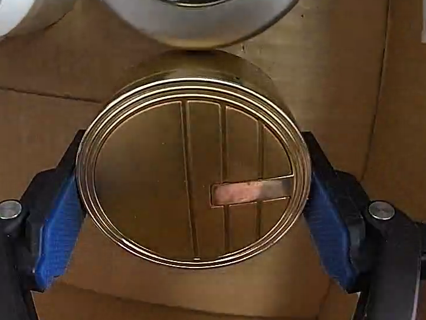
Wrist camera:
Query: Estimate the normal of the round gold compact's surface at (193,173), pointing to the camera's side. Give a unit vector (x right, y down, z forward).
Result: [0.00, 0.45, -0.89]
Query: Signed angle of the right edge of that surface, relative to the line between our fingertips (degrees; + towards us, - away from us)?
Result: 3
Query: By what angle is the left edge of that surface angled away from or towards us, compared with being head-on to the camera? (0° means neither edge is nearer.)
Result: 3 deg away
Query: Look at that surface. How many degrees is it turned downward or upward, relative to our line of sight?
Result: 29 deg down
